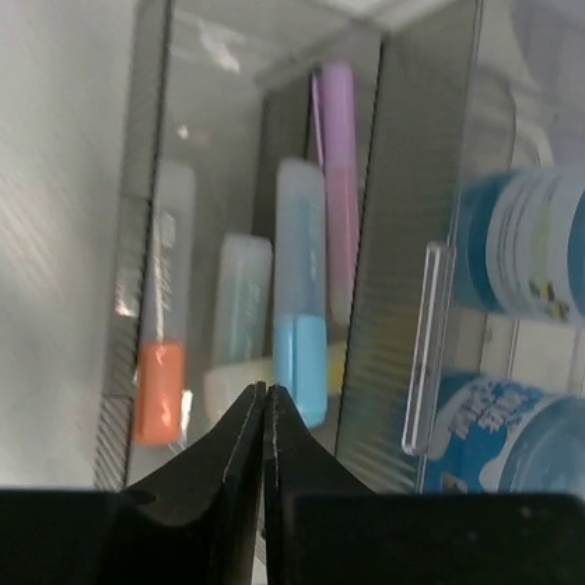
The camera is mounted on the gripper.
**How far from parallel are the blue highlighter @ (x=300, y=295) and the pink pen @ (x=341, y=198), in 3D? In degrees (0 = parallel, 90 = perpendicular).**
10 deg

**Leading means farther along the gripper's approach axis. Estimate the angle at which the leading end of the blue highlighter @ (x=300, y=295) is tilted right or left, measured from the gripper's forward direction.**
1 deg left

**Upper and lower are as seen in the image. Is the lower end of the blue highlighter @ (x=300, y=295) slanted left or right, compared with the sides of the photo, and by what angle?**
1 deg right

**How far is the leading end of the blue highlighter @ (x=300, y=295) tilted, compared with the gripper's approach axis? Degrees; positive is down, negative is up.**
-24

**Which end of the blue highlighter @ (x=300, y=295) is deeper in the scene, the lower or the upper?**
the upper end

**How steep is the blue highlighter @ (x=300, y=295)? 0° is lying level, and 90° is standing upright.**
21 deg

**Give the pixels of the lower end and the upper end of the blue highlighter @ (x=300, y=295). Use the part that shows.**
(x=301, y=427) and (x=298, y=158)

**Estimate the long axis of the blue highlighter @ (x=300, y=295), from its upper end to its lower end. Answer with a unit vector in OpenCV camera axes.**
x=0.01, y=0.94, z=-0.33

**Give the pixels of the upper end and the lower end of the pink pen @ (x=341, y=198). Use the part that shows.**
(x=337, y=60) and (x=344, y=324)

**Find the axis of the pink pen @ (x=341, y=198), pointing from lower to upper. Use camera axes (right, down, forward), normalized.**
x=-0.02, y=-0.99, z=0.16

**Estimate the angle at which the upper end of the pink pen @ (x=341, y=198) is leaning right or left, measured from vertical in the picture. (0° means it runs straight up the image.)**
2 deg left

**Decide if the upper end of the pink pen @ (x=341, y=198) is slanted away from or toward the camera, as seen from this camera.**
away from the camera

